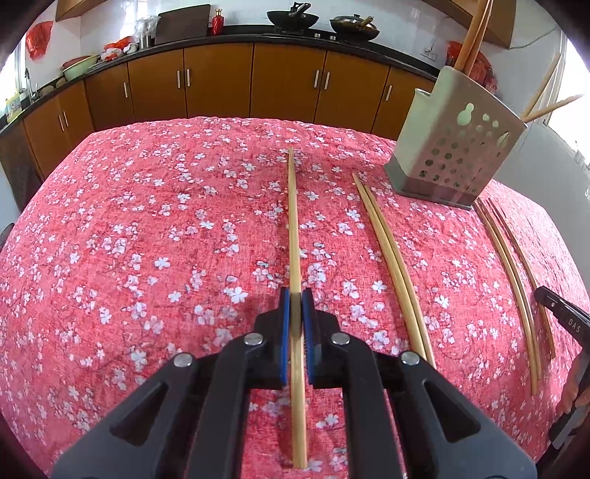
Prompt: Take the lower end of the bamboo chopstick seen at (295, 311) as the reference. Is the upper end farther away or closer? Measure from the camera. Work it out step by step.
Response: Ends: upper (291, 148); lower (300, 469)
Axis, lower to upper (right, down, forward): (-0.02, -0.79, 0.61)
Result: farther away

